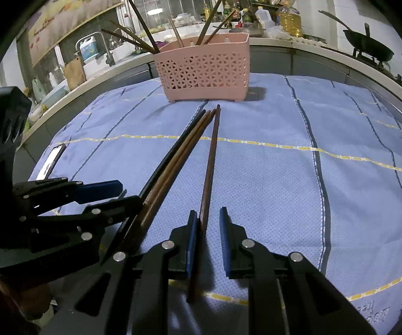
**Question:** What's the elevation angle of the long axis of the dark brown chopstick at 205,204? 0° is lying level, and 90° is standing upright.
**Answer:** 0°

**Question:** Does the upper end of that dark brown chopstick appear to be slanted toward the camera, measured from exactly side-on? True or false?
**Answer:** False

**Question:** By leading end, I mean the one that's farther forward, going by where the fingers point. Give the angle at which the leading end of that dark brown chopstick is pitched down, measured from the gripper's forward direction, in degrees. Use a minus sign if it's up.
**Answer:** -39

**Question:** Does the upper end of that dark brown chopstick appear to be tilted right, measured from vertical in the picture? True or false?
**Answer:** True

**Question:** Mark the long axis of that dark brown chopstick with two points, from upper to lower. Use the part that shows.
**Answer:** 219,104 and 191,303

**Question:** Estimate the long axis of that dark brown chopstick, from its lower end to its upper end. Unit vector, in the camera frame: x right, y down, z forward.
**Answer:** [0.15, -0.77, 0.62]

